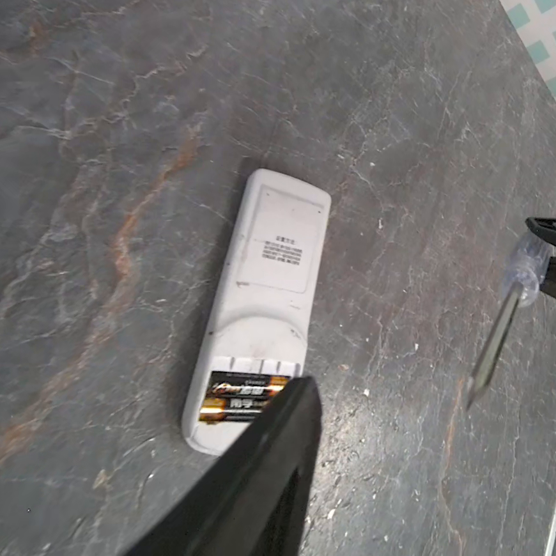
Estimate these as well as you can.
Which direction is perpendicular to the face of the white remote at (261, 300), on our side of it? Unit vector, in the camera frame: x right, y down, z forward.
(0.39, -0.07, -0.92)
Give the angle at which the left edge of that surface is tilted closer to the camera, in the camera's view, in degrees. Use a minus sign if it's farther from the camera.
21
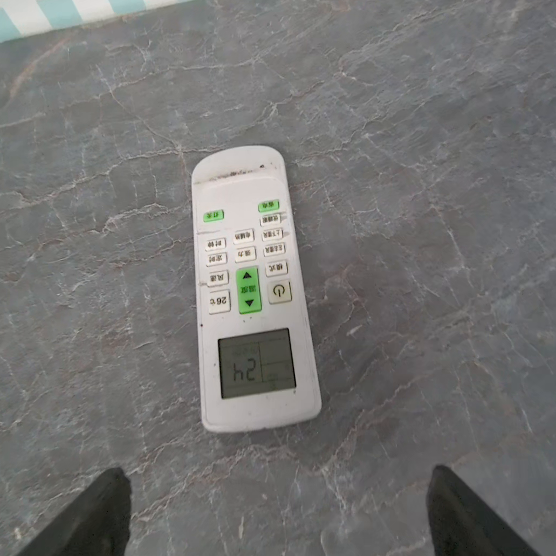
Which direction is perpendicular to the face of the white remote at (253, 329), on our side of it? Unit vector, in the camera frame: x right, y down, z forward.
(-0.11, -0.37, -0.92)
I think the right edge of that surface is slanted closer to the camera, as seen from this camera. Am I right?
Yep.
